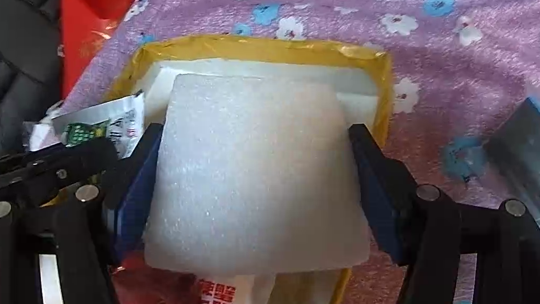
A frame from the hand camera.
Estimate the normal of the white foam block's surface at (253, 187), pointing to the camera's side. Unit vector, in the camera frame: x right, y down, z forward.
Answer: (0.09, -0.37, -0.93)
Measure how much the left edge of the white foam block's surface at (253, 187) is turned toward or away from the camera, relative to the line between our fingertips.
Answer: 3 degrees toward
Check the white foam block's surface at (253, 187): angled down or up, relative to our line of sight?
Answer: up
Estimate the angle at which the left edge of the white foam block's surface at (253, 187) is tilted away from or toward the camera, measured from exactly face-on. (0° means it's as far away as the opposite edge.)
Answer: 3 degrees toward
